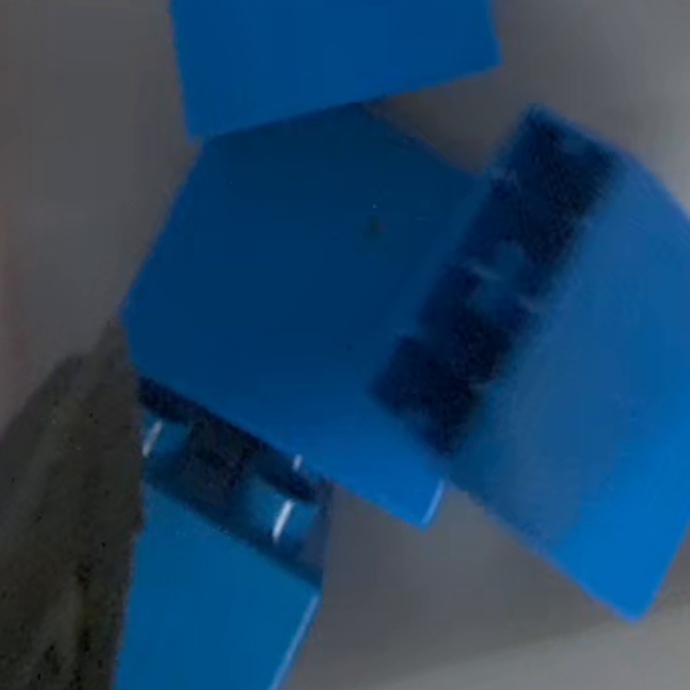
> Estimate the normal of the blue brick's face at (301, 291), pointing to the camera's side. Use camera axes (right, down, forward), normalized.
(-0.05, 0.21, -0.98)
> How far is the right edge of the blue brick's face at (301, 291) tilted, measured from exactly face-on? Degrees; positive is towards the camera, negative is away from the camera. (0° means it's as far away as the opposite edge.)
5
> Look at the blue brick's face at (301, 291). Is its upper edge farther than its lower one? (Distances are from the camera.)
no
